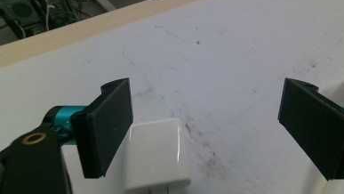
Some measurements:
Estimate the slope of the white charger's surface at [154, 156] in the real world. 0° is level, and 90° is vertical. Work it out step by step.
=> Normal (right, down, forward): x=-0.03, y=-0.60, z=-0.80
Up: x=-0.04, y=-0.58, z=-0.81
Result: 2 degrees
